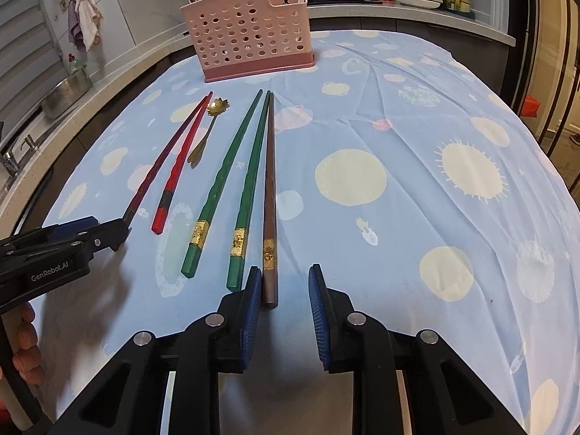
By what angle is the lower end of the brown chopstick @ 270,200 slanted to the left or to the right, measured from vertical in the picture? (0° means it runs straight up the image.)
0°
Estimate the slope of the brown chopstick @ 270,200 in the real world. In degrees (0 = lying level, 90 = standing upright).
0°
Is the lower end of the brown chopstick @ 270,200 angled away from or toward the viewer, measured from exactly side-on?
toward
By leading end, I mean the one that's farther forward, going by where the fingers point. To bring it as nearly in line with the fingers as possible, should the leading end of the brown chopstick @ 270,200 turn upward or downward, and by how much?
turn it down by 38°
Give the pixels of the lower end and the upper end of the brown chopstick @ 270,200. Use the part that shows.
270,309 and 272,92
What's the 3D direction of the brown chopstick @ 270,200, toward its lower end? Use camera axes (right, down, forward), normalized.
[0.05, 0.81, -0.59]
